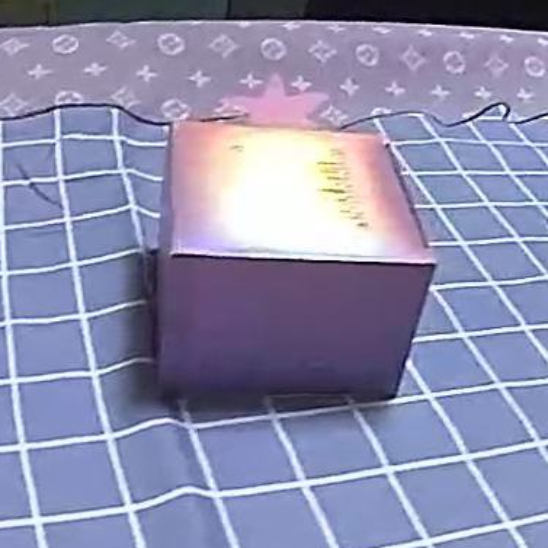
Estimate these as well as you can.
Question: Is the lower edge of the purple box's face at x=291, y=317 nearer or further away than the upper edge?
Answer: Further away

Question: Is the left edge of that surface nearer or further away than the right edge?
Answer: Nearer

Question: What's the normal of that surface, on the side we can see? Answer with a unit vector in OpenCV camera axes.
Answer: (0.09, 0.58, -0.81)

